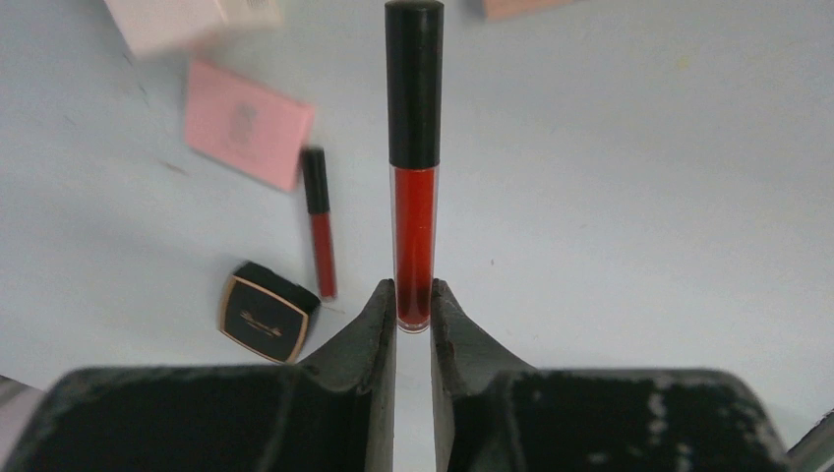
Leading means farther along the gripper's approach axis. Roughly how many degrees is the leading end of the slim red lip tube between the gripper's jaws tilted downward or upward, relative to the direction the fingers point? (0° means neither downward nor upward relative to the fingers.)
75 degrees up
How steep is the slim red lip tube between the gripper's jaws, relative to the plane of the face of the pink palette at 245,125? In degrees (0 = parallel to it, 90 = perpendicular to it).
8 degrees
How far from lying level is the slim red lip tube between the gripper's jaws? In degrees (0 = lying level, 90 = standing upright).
8 degrees
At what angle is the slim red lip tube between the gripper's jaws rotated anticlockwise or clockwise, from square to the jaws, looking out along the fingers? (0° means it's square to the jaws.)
1 degree clockwise
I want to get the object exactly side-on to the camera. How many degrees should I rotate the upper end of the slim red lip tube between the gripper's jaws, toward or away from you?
Turn it 31 degrees away from me
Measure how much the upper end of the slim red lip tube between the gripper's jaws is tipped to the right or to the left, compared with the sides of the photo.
0 degrees
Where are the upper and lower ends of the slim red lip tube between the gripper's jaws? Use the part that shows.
413,0 and 414,332
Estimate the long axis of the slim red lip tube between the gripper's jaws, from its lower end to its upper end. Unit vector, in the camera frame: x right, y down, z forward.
x=0.00, y=-0.82, z=-0.58
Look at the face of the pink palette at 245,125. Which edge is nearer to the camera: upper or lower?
Upper
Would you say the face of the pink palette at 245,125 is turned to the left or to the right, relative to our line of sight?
Left
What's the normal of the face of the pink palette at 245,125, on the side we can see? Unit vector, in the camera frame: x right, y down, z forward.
x=-0.22, y=0.43, z=-0.87
